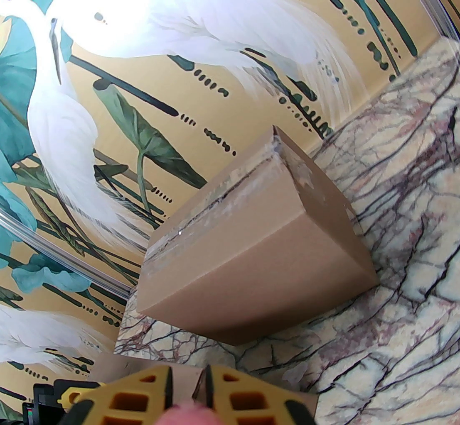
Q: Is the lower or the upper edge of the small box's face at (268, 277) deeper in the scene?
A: Lower.
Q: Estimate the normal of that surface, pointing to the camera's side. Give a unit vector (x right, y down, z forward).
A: (0.01, 0.69, -0.72)
